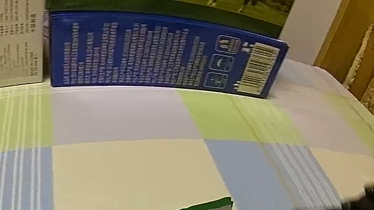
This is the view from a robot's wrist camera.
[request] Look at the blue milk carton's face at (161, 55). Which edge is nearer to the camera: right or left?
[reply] left
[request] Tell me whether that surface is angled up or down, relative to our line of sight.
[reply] down
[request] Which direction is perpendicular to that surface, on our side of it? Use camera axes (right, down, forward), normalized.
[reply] x=0.32, y=0.52, z=-0.79
